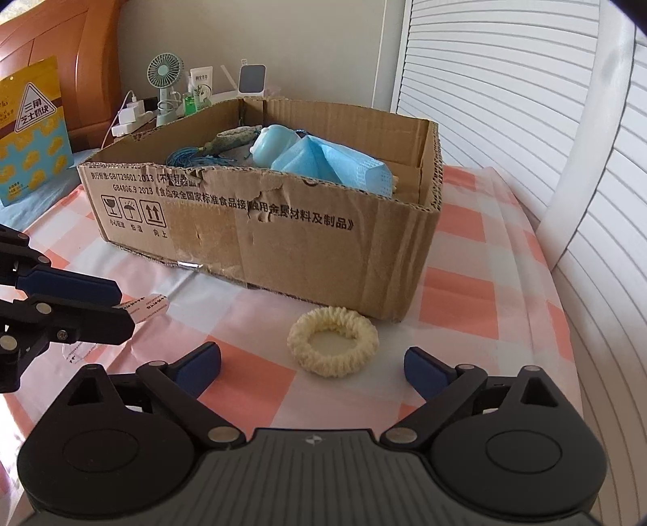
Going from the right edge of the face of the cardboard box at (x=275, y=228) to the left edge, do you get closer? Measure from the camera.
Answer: no
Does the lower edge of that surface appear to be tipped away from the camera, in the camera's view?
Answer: yes
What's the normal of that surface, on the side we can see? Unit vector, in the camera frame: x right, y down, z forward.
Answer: (-0.30, 0.60, -0.74)
